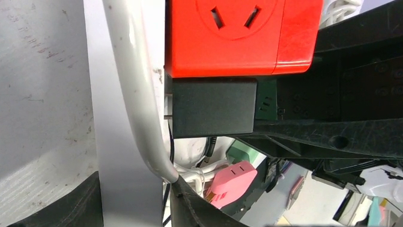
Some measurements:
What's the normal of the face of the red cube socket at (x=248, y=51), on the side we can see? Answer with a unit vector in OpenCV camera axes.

(0.20, 0.28, -0.94)

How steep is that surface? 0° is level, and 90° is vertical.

44°

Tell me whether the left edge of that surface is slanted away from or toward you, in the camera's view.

Toward

